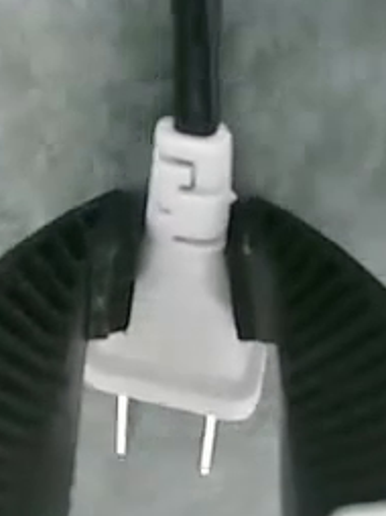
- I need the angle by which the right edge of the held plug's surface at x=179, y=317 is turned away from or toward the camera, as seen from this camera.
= toward by 6 degrees
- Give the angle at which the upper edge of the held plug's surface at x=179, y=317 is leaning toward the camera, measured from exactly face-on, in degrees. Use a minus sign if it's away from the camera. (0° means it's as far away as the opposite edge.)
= 33
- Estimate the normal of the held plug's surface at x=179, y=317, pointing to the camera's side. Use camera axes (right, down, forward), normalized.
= x=-0.07, y=0.49, z=-0.87
